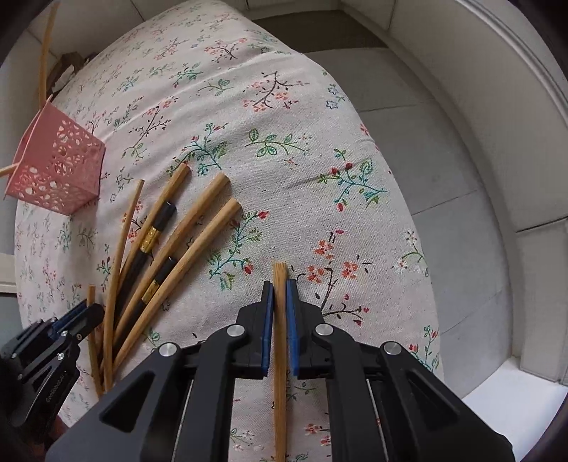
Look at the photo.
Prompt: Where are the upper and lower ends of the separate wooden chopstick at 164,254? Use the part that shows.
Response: 226,176 and 113,337

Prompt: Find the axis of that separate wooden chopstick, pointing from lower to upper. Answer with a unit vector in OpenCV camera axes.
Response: [0.63, -0.77, 0.09]

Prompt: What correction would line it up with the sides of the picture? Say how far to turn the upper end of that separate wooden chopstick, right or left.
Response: Turn it 35 deg left.

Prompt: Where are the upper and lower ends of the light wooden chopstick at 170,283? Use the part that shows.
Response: 237,201 and 113,368

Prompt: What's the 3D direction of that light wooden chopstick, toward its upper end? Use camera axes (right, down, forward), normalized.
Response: [0.65, -0.75, 0.08]

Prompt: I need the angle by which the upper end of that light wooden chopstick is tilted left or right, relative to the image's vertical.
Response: 36 deg right.

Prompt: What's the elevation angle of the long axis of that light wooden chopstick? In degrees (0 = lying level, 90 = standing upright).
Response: 0 deg.

